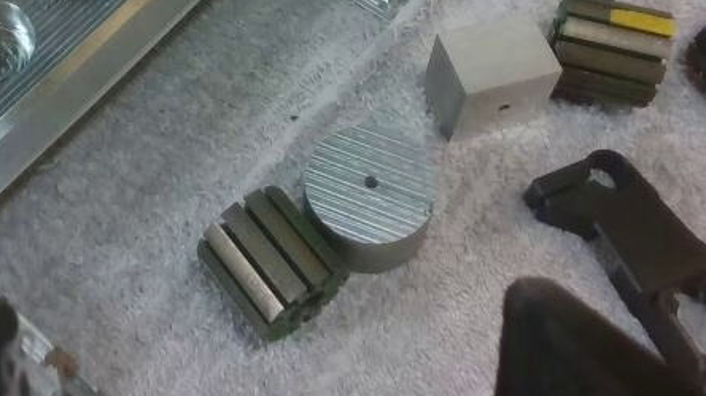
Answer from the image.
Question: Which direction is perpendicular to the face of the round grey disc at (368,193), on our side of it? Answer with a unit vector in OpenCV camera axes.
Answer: x=0.12, y=-0.44, z=-0.89

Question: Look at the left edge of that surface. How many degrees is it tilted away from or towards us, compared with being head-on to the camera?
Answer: 9 degrees towards

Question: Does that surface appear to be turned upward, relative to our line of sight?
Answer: yes

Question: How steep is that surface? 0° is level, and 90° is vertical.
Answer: 2 degrees

